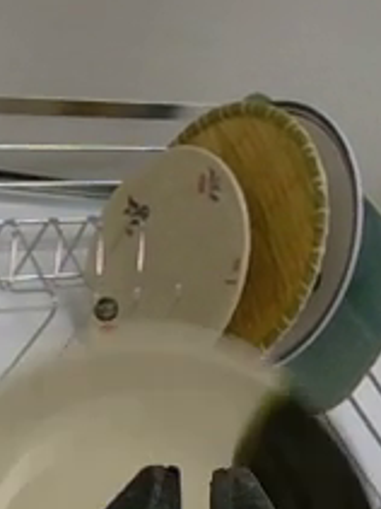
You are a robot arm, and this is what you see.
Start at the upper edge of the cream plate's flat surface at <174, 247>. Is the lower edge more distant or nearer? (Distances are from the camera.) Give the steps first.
Normal (right, down, forward): (-0.73, -0.22, -0.65)
Result: nearer
